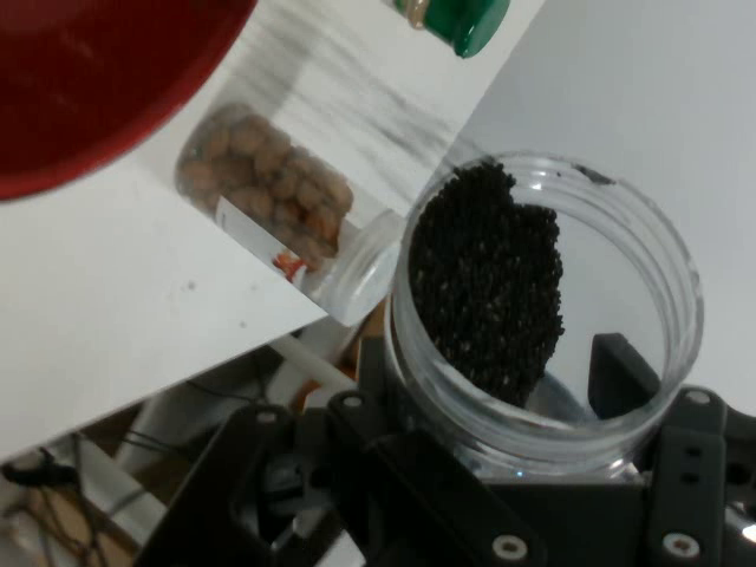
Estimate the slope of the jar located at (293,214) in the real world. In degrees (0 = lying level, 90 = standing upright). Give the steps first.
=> Ends: right (388,291); left (192,132)
Axis, left to right (right, down, forward): x=0.76, y=0.62, z=-0.20
Up: x=0.78, y=0.59, z=-0.22
Result: 87°
